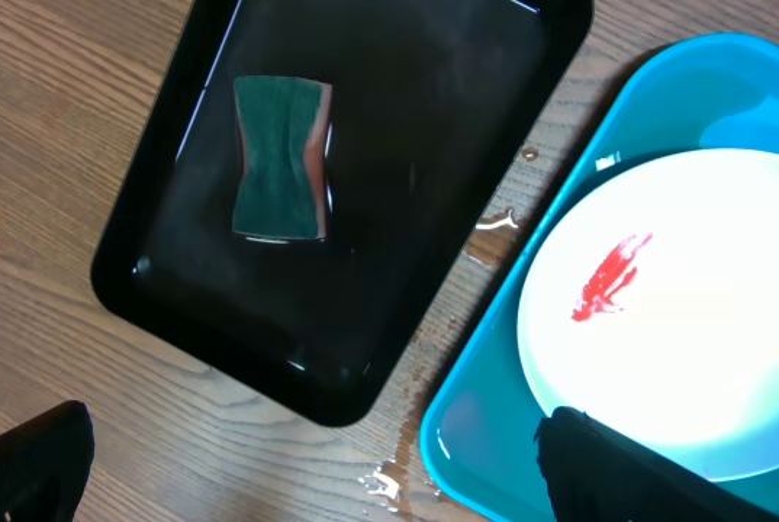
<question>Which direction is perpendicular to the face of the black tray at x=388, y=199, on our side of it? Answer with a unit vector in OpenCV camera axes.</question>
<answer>(0.01, 0.16, -0.99)</answer>
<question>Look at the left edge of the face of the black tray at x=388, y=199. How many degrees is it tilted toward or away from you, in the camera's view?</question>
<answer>0°.</answer>
